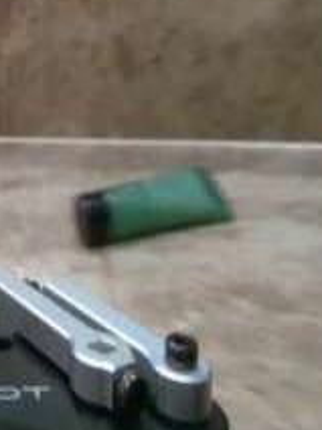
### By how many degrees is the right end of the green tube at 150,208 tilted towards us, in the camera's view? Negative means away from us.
-24

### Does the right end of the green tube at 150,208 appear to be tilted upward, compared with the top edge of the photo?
yes

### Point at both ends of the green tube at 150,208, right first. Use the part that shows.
227,189 and 77,226

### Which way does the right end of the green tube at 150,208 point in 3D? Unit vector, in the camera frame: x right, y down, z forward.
[0.89, -0.20, 0.42]

